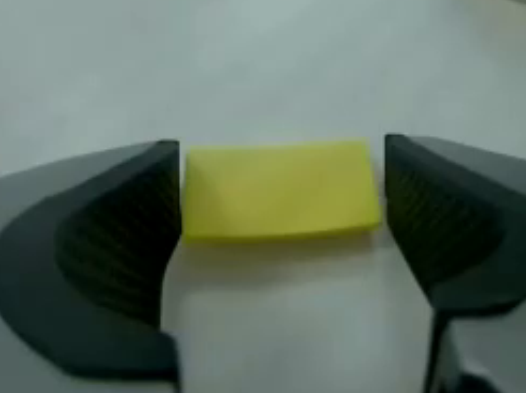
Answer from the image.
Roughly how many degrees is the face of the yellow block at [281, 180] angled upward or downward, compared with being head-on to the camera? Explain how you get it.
Normal (right, down, forward): (-0.01, -0.09, -1.00)
Result: up by 8 deg
